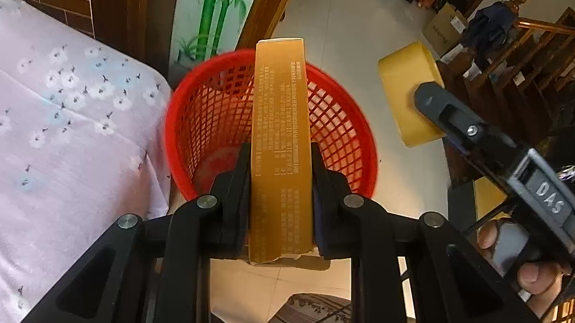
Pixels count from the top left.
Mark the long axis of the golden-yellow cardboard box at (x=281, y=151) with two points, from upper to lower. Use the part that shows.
(x=284, y=38) and (x=279, y=263)
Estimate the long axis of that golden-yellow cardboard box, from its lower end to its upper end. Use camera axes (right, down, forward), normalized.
x=0.01, y=-0.96, z=0.28
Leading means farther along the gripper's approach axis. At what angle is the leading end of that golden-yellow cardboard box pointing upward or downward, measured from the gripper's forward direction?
Up by 41°
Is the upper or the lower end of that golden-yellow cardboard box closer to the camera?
Lower
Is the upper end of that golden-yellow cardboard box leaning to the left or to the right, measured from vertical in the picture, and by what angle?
Right by 1°
